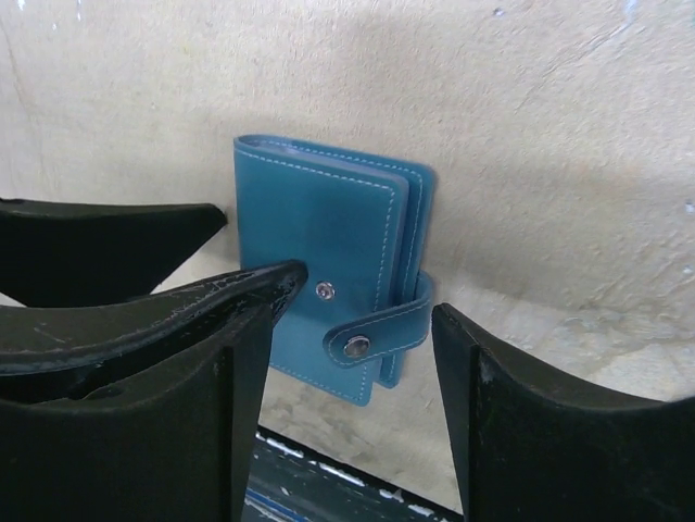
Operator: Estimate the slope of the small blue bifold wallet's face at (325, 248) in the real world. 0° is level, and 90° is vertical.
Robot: 0°.
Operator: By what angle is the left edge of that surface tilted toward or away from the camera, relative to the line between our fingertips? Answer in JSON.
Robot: {"direction": "away", "degrees": 25}
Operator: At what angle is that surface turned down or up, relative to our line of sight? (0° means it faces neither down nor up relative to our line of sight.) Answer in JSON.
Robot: {"direction": "down", "degrees": 25}
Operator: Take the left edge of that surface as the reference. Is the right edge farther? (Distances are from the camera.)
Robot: No.
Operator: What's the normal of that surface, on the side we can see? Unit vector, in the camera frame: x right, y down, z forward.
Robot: (-0.44, 0.40, -0.80)
